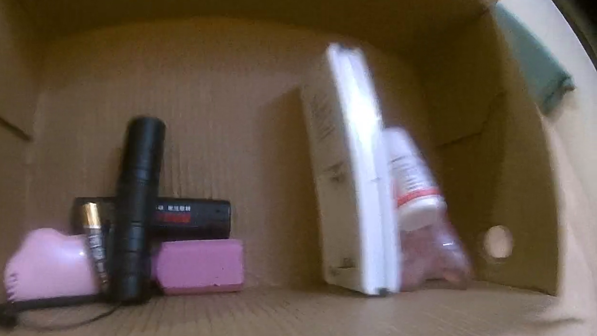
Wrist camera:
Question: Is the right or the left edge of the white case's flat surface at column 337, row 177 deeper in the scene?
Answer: the left edge

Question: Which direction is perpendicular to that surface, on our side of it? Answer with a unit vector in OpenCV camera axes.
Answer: (-0.92, 0.01, -0.40)

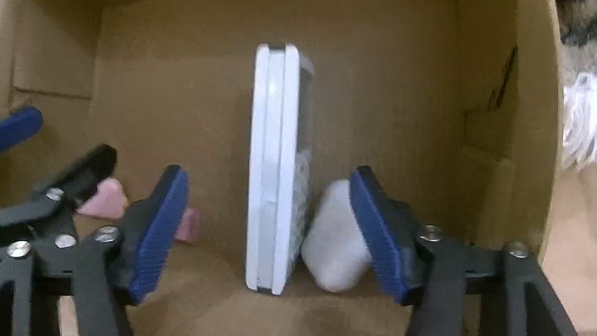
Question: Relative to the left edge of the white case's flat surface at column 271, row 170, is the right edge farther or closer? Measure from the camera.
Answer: closer

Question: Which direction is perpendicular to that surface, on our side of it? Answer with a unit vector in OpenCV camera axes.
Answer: (-0.20, 0.16, -0.97)

